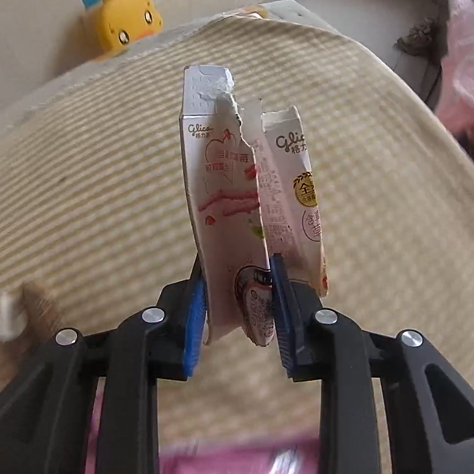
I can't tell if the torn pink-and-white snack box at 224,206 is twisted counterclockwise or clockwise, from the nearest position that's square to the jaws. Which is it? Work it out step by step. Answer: Ends: upper 204,64; lower 246,348
Axis, lower to upper (right, down, forward): x=-0.14, y=-0.98, z=-0.16
Fingers: x=0.00, y=-0.40, z=0.92
Result: counterclockwise
